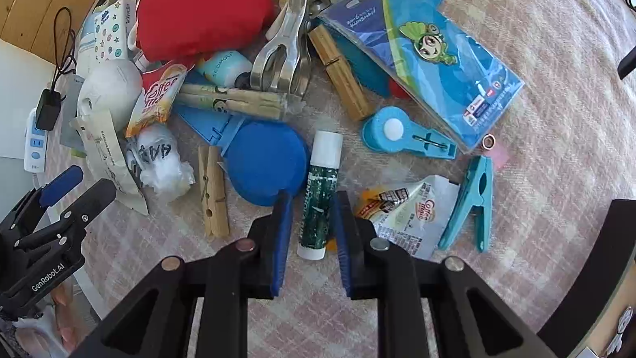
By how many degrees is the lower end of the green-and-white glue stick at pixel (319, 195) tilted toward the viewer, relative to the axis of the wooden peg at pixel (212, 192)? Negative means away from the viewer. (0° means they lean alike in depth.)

-2

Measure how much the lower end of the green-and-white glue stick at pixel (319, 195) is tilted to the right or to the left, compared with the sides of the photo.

Left by 9 deg.

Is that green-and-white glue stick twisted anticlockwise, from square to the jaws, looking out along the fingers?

No.

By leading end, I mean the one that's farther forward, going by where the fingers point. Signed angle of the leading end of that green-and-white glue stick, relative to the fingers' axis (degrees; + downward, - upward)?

-71

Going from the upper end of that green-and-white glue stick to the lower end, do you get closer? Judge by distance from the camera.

No.

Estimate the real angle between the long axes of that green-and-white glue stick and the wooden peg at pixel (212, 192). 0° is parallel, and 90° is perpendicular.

13 deg.

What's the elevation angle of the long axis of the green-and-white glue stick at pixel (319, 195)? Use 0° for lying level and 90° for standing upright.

1 deg.

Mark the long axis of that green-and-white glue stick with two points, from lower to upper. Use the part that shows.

(308, 260) and (329, 130)

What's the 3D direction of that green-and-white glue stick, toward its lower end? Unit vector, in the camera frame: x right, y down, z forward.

[-0.15, 0.98, 0.11]

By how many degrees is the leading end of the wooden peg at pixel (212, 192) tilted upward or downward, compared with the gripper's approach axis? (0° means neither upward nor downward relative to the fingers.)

Up by 69 deg.

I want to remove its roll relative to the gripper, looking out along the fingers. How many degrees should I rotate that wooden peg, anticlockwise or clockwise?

Turn it clockwise by 5 deg.

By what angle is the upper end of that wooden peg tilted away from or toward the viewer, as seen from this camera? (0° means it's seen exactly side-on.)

Toward by 6 deg.

